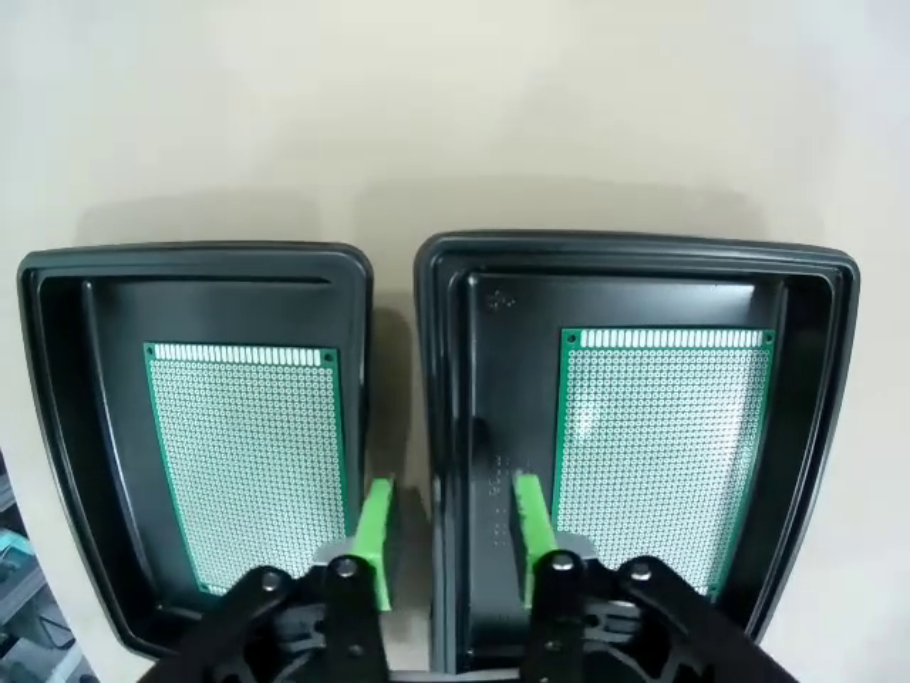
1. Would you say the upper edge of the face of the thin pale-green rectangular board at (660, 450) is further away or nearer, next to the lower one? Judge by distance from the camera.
Nearer.
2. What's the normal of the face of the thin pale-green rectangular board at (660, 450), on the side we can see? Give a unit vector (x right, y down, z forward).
[-0.04, 0.25, -0.97]
